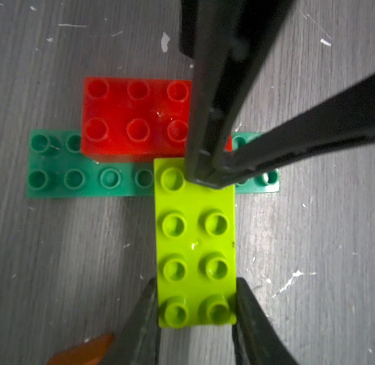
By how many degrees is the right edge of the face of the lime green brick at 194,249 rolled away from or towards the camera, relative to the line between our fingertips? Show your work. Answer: Normal (right, down, forward): [0.04, -0.04, -1.00]
Line between the fingertips: [1.00, 0.00, -0.03]
Result: 4° away
